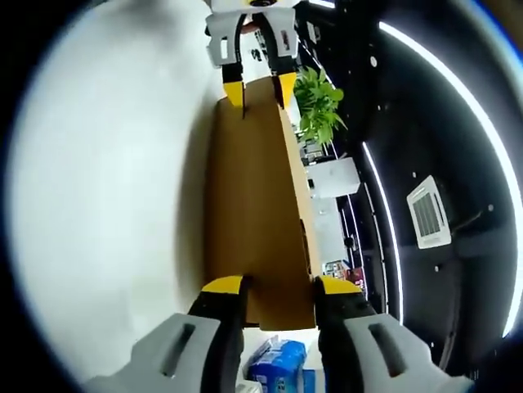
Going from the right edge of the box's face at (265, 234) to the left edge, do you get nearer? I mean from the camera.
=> No
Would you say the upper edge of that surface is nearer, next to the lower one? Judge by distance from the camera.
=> No
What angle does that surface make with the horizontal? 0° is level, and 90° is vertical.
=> 87°
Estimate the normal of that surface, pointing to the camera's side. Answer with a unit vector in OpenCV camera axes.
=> (-0.44, -0.34, -0.83)
